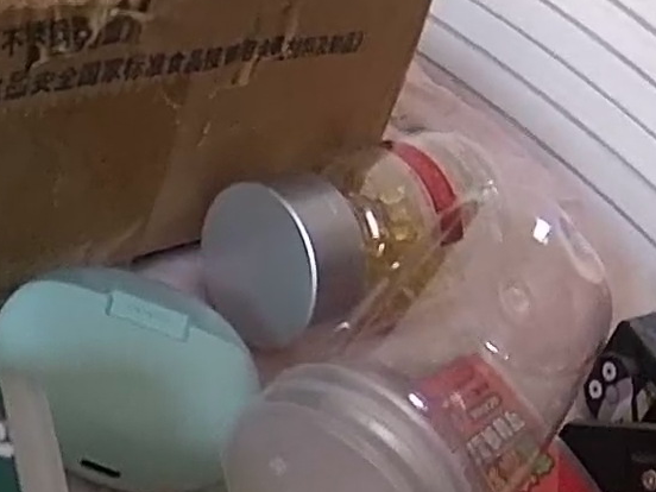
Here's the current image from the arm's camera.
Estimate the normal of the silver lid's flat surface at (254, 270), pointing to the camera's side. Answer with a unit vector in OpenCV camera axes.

[-0.59, 0.17, -0.79]

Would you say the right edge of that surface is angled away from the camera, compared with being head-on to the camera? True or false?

False

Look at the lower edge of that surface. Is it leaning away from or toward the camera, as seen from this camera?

Away

